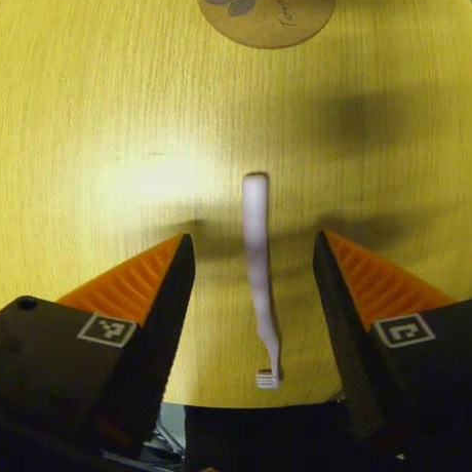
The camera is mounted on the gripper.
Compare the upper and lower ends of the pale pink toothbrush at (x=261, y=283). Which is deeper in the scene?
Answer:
lower
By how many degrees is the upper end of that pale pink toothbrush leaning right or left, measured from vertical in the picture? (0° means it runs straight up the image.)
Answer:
8° left
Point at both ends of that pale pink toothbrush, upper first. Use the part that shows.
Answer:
(x=248, y=173) and (x=276, y=389)
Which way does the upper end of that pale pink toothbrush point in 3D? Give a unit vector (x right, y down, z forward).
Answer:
[-0.11, -0.94, -0.32]
